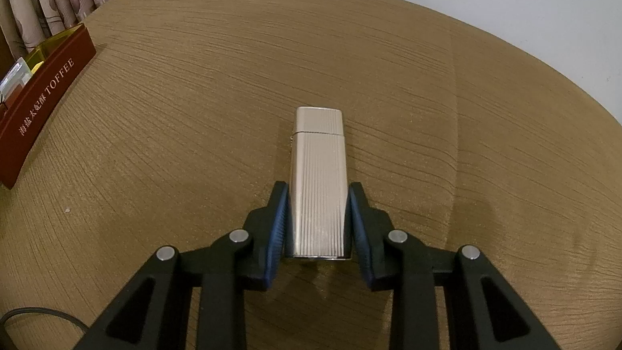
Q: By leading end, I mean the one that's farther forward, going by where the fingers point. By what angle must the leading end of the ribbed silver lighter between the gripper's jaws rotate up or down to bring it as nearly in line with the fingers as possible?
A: Turn it down by 37 degrees
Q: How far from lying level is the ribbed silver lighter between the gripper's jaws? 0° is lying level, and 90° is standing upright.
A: 2 degrees
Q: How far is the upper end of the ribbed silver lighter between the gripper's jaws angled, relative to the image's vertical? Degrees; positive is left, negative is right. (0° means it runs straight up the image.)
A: 0
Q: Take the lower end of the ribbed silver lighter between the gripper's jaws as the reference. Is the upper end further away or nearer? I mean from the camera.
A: Further away
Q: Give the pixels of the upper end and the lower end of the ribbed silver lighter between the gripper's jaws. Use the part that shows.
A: <319, 106> and <319, 259>
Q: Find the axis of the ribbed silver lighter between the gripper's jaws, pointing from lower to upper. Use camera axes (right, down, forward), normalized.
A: [0.02, -0.90, 0.44]
